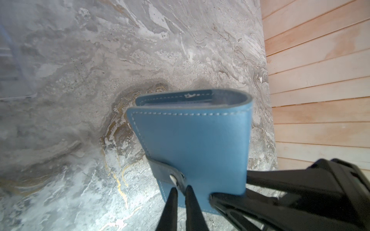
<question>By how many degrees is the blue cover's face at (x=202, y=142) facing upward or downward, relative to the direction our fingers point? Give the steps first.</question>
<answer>Normal (right, down, forward): [-0.19, 0.54, -0.82]
Fingers: [-0.04, -0.43, 0.90]
Result: down by 9°</answer>
